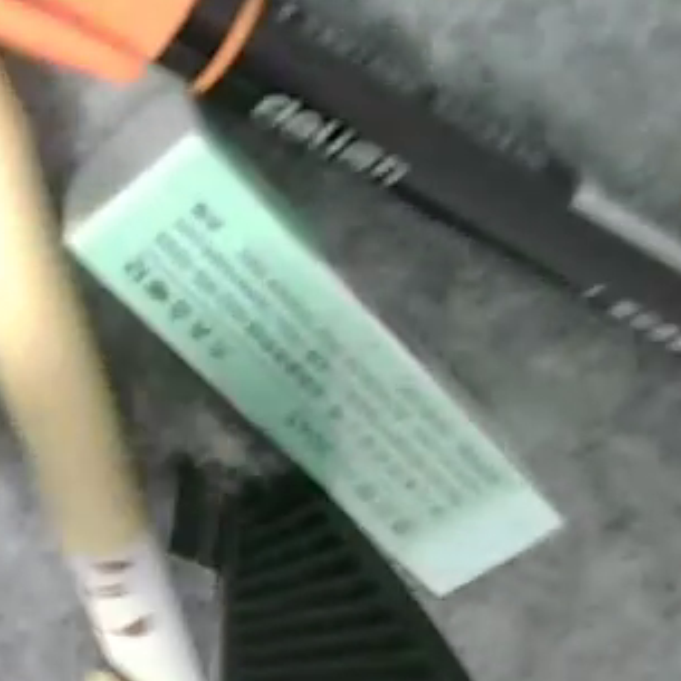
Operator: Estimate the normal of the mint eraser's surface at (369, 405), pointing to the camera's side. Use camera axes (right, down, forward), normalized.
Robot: [0.19, 0.50, -0.85]
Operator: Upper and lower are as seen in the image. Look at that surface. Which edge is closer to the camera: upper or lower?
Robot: upper
